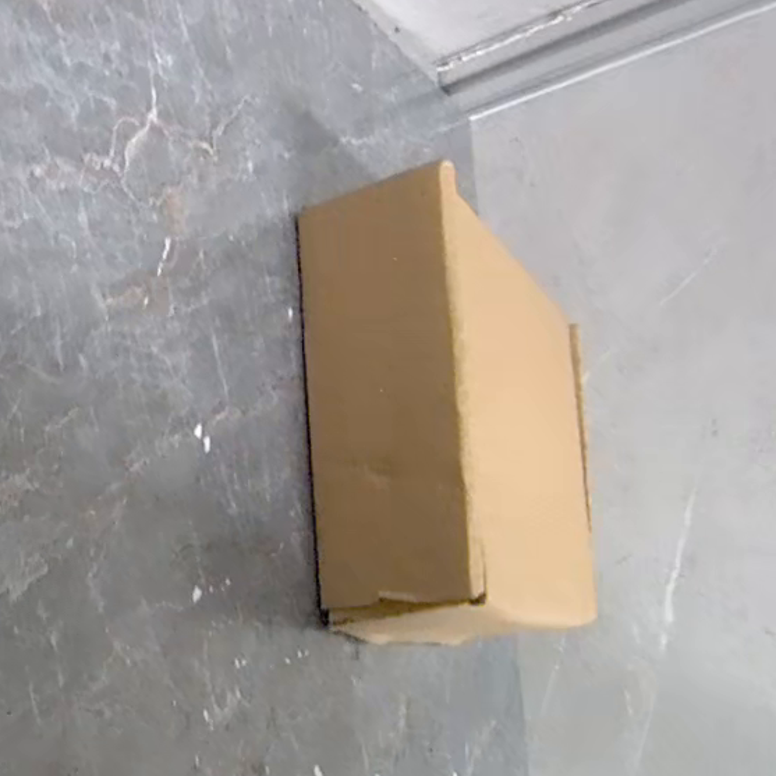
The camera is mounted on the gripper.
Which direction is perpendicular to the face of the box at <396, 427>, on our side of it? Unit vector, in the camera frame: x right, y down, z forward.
(-0.29, -0.16, -0.94)
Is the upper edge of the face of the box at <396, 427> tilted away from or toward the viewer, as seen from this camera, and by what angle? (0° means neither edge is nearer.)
8° away from the viewer
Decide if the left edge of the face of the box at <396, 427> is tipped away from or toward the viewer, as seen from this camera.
Away from the viewer
